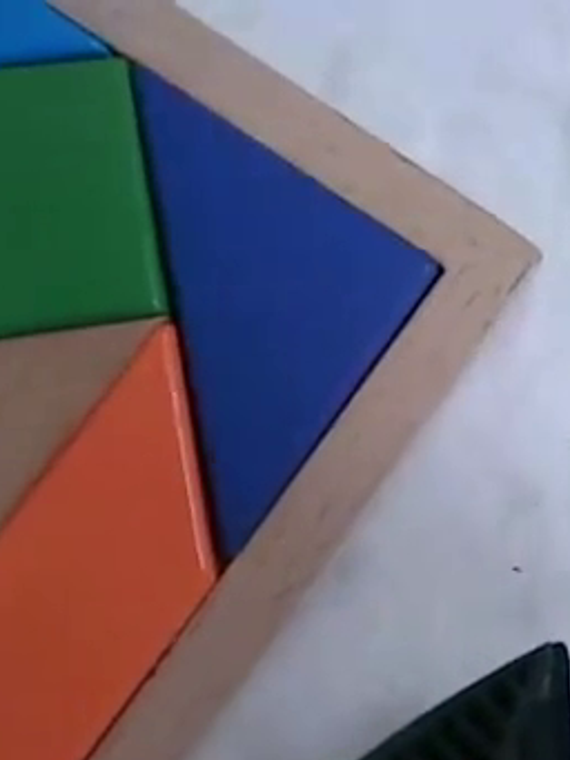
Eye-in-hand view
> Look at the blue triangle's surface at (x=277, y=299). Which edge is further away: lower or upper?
Upper.
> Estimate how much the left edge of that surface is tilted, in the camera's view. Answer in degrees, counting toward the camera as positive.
-10
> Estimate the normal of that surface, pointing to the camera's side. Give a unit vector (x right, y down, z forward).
x=-0.17, y=-0.17, z=-0.97
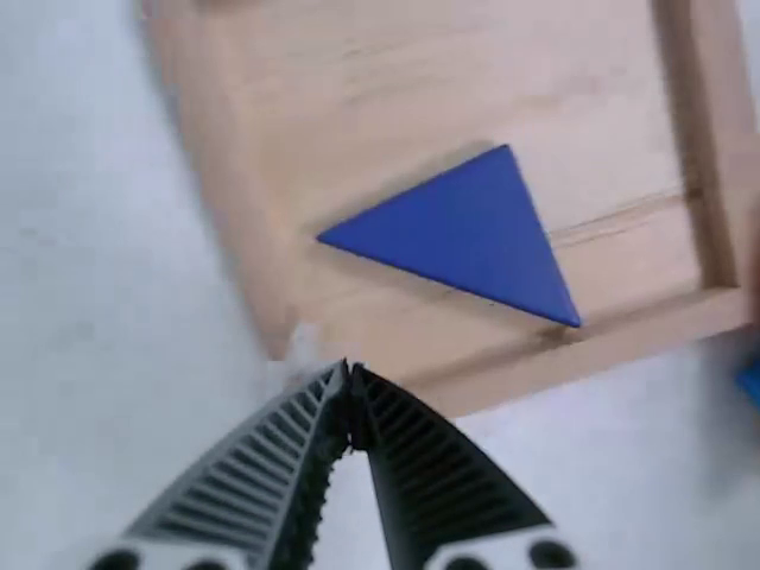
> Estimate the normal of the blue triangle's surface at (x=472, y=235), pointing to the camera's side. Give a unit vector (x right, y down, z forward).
x=-0.01, y=0.17, z=-0.98
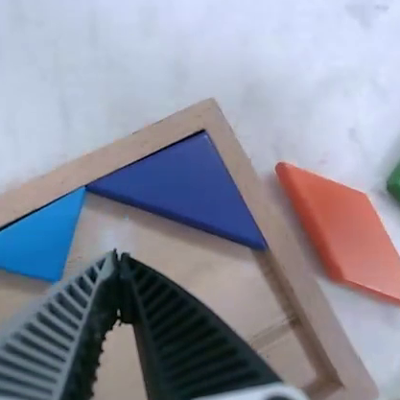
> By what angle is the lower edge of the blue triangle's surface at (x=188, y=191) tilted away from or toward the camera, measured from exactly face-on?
12 degrees toward.
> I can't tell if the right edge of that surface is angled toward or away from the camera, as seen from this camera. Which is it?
Away.
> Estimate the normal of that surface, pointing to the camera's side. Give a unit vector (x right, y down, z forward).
x=0.22, y=-0.18, z=-0.96
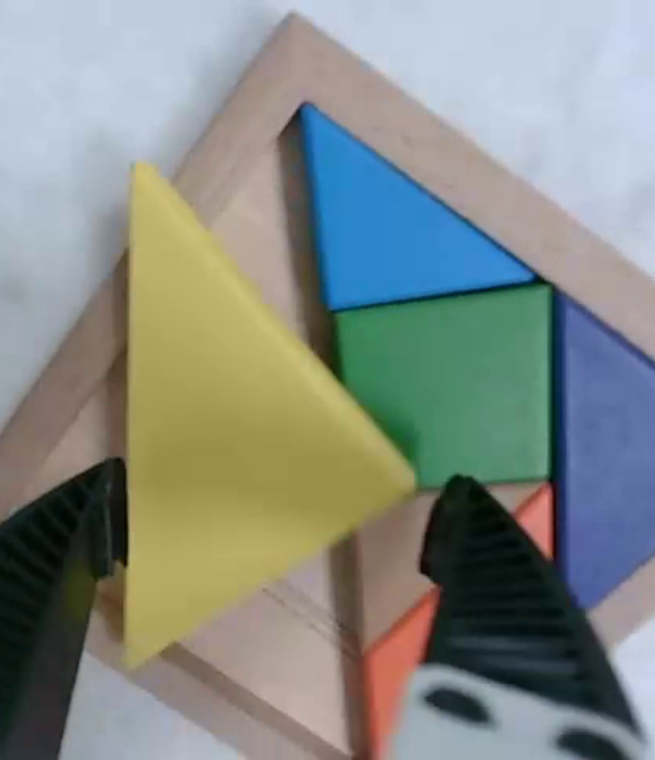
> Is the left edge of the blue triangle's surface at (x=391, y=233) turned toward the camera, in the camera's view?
Yes.
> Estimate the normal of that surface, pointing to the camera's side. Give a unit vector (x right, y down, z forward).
x=0.12, y=0.28, z=-0.95
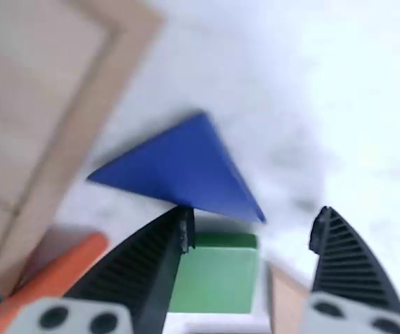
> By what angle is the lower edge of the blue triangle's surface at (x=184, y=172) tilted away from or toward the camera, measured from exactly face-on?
25 degrees away.
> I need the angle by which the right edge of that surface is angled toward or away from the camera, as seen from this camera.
5 degrees toward.
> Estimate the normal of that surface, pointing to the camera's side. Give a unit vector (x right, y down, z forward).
x=-0.04, y=0.41, z=-0.91
